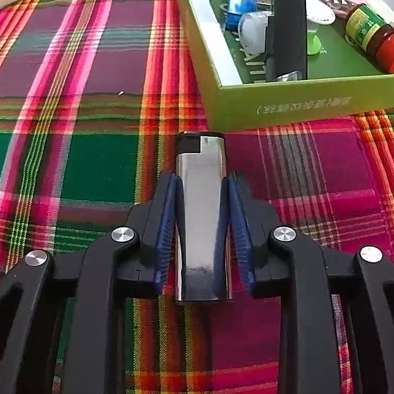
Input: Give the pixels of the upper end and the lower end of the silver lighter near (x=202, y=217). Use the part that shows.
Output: (x=201, y=132) and (x=202, y=302)
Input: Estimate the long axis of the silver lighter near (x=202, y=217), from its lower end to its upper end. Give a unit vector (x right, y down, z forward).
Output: (0.00, -0.97, 0.25)
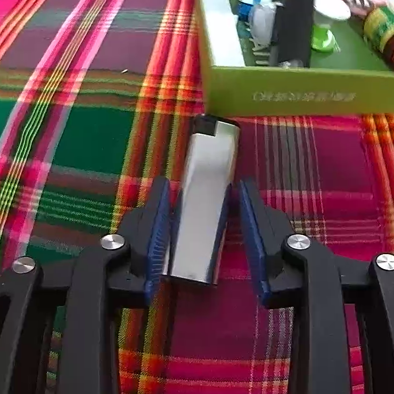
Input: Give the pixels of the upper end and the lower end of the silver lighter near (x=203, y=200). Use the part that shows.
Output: (x=219, y=117) and (x=186, y=282)
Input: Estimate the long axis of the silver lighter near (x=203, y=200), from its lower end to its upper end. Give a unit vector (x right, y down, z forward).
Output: (0.19, -0.93, 0.32)
